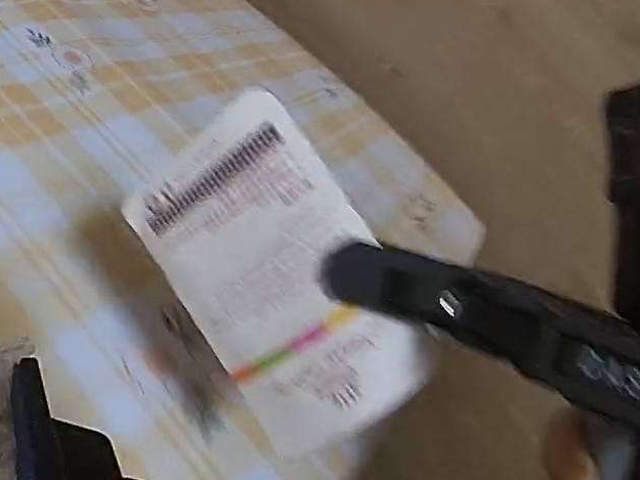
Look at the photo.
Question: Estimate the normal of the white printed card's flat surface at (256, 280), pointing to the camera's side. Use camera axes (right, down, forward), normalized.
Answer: x=-0.21, y=0.17, z=-0.96

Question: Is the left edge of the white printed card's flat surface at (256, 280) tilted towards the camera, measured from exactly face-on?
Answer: no

